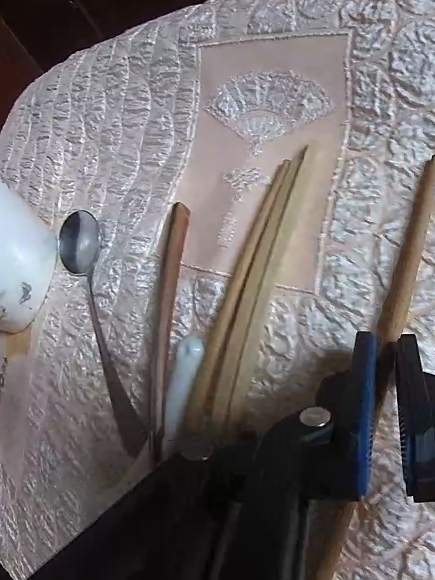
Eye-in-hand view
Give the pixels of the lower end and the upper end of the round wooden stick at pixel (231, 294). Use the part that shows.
(189, 432) and (286, 159)

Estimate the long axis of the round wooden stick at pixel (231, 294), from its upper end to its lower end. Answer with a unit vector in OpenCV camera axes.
x=-0.36, y=0.92, z=-0.16

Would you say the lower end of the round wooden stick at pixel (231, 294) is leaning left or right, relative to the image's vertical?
Left

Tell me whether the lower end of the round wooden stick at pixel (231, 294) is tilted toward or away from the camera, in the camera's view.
Toward

